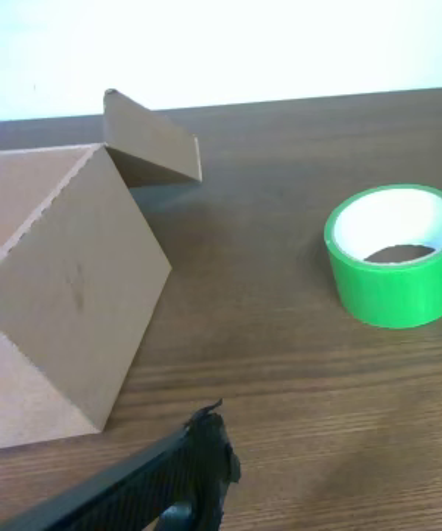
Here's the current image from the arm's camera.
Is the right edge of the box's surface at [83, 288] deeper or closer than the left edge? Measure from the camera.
Deeper.

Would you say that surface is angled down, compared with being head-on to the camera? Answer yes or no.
No.

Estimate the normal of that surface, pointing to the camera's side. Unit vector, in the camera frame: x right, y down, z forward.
[0.94, -0.10, -0.33]

